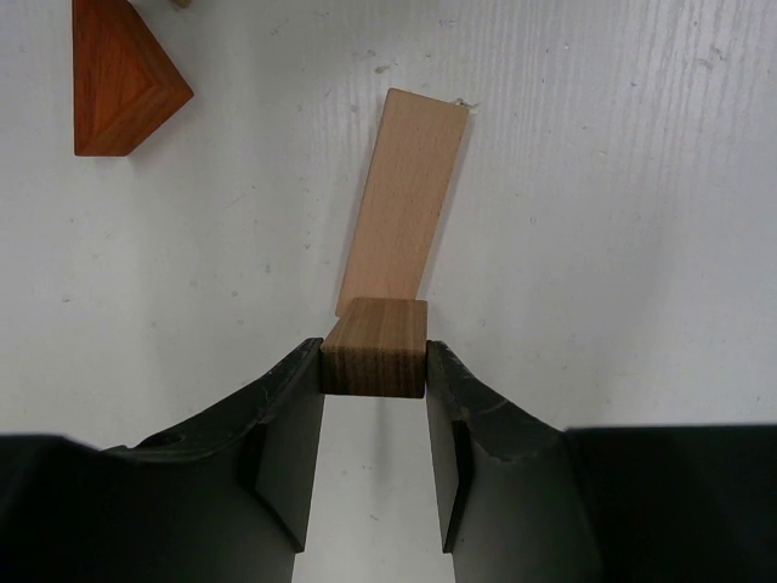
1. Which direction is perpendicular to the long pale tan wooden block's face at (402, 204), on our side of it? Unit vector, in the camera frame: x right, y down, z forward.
x=-0.11, y=0.27, z=-0.96
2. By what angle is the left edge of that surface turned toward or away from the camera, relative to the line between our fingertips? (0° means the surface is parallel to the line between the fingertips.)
Away by 6 degrees.
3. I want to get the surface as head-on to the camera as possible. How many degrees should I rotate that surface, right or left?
Turn it right by 5 degrees.
